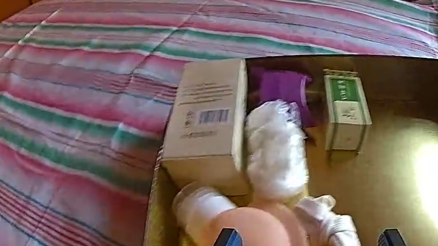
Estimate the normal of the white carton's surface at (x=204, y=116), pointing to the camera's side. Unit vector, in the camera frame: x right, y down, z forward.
(-0.22, -0.65, -0.73)
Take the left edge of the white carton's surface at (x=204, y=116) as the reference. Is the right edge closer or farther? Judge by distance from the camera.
Closer.
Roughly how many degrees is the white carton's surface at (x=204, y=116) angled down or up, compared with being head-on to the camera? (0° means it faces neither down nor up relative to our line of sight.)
Up by 43°.
